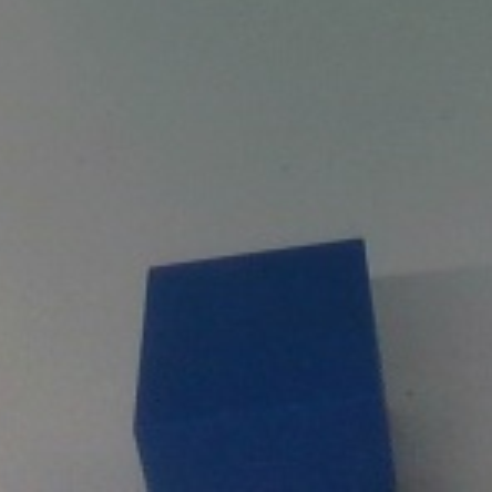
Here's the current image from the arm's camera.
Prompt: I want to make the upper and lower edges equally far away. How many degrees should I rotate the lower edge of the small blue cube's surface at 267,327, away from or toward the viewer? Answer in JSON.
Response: {"turn": "away", "degrees": 47}

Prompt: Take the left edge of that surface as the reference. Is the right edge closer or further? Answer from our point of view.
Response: Closer.

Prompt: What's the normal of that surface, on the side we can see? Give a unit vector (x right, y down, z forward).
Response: x=-0.15, y=-0.75, z=-0.64

